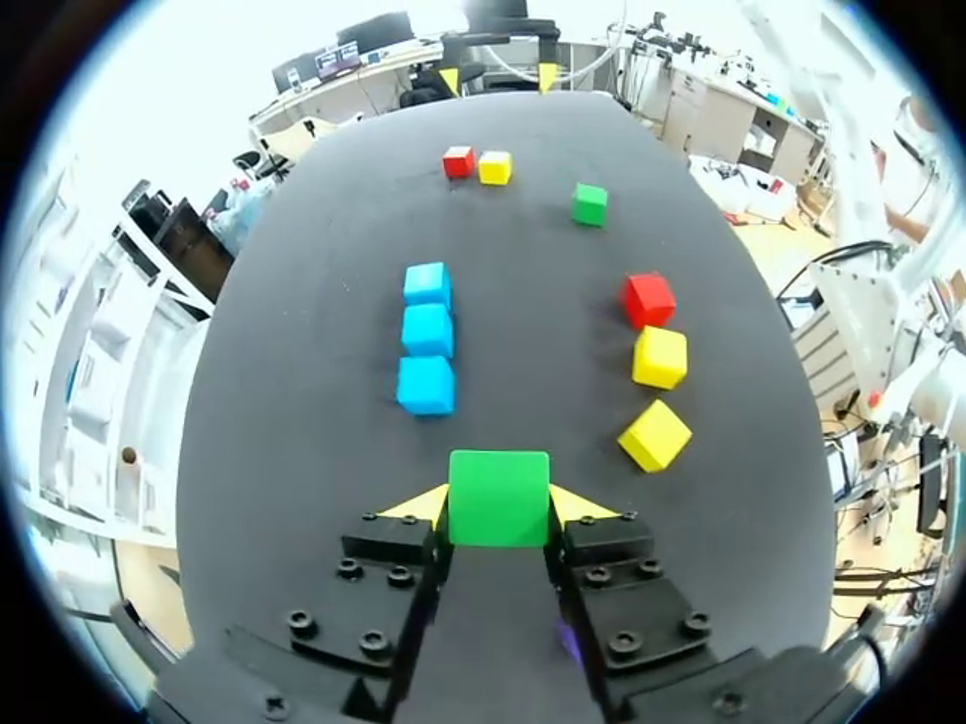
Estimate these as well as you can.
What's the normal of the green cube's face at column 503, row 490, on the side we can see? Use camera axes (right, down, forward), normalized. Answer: [-0.06, -0.57, -0.82]
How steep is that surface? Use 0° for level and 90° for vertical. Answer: 10°.
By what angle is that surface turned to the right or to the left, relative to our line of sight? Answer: 0°.
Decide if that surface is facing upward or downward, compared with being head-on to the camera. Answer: Upward.
